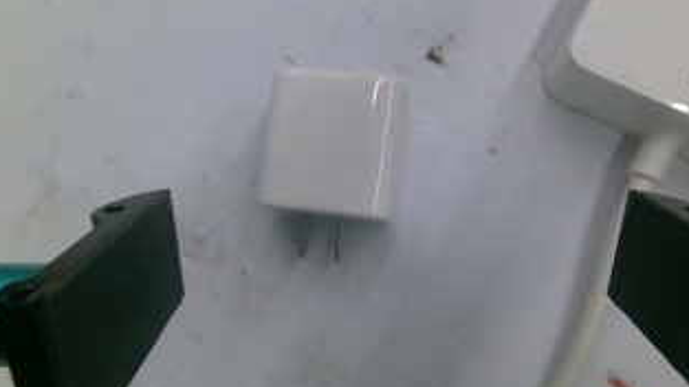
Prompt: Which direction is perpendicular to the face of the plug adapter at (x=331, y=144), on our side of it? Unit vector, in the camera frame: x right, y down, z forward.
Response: [-0.15, -0.11, -0.98]

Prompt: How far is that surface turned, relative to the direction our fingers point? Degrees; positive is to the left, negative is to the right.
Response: 8

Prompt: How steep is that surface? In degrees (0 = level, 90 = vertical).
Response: 3°.

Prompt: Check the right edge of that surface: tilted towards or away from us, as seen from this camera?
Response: Towards.

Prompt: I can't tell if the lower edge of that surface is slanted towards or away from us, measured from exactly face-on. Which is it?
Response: Towards.

